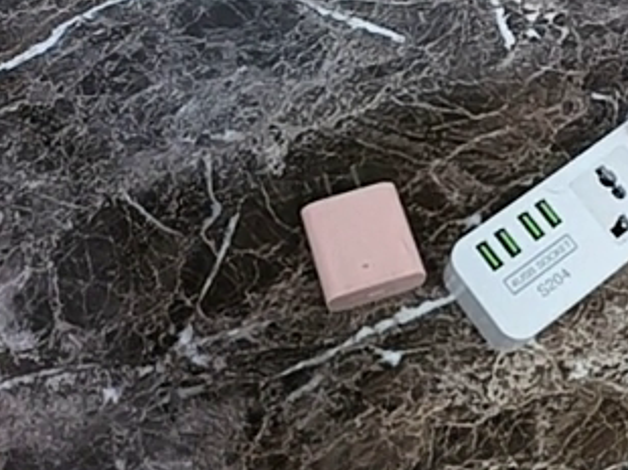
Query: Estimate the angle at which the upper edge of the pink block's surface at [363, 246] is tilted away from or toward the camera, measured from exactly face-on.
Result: away by 19 degrees
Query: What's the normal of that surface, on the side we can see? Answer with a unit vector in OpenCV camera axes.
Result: (-0.08, -0.34, -0.94)
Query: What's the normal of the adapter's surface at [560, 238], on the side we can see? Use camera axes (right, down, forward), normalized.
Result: (-0.09, -0.31, -0.95)
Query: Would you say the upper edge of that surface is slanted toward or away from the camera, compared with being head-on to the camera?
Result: away
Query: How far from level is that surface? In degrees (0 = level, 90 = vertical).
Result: 0 degrees
